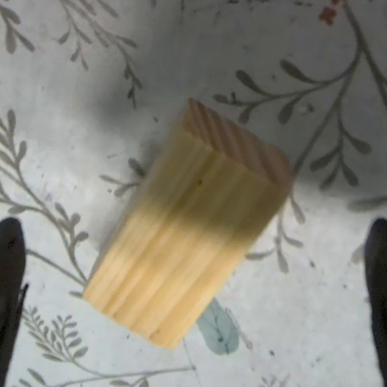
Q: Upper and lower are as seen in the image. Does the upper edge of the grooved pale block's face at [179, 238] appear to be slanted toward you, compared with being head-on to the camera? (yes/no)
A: yes
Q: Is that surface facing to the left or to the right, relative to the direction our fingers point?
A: left
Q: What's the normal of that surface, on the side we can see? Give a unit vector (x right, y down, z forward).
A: (-0.14, 0.64, -0.75)
